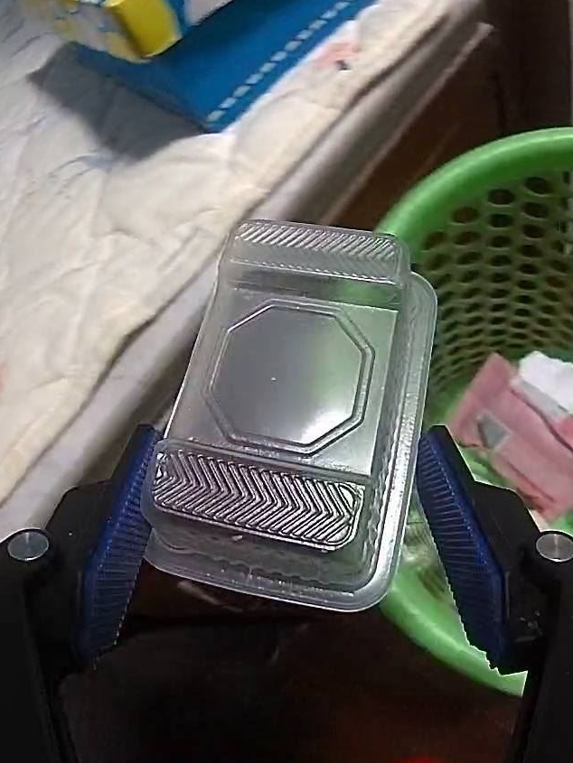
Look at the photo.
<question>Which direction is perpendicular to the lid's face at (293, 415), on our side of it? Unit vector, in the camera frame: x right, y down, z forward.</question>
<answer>[-0.09, -0.42, -0.90]</answer>
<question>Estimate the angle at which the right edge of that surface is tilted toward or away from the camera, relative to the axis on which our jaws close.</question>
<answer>5° toward the camera.</answer>
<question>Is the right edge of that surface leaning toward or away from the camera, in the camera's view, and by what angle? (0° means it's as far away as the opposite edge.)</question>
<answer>5° toward the camera.</answer>
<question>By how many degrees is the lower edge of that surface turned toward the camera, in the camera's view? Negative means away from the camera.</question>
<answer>22</answer>
